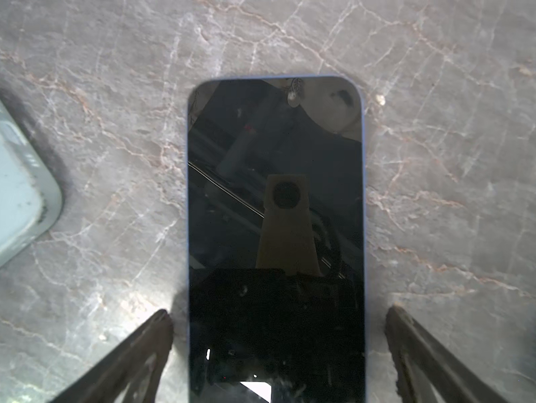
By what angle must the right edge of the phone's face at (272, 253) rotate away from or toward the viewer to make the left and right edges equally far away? Turn it 2 degrees away from the viewer
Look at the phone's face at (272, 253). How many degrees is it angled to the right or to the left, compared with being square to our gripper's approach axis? 1 degree to the left
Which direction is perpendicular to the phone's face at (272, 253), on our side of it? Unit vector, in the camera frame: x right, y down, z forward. (-0.05, 0.02, -1.00)
